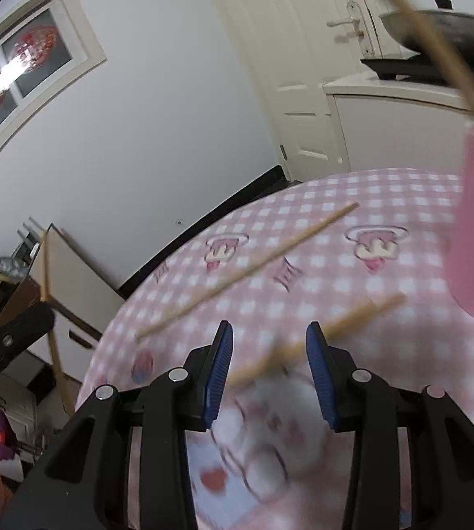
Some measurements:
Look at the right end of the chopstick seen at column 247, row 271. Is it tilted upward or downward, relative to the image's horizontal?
Up.
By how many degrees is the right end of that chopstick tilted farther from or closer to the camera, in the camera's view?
0°.
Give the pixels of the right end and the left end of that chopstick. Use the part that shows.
column 358, row 203 and column 137, row 340
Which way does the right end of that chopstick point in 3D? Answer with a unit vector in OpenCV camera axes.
[0.85, -0.53, -0.03]
